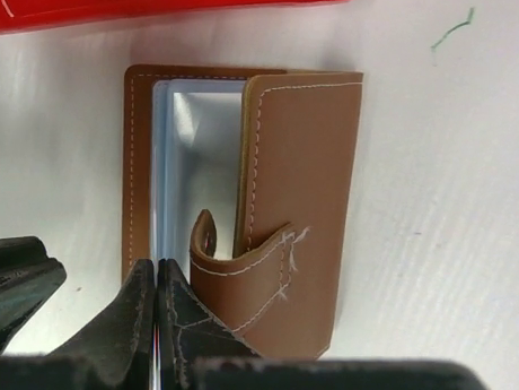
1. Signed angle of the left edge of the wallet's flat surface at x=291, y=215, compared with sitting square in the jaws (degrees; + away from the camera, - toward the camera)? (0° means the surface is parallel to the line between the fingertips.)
-49
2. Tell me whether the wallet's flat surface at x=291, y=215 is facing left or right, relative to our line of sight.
Right.
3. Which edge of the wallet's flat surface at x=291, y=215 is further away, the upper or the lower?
Lower.
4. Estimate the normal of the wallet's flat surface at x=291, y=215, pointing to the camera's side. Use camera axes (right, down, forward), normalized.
[0.86, 0.17, -0.47]
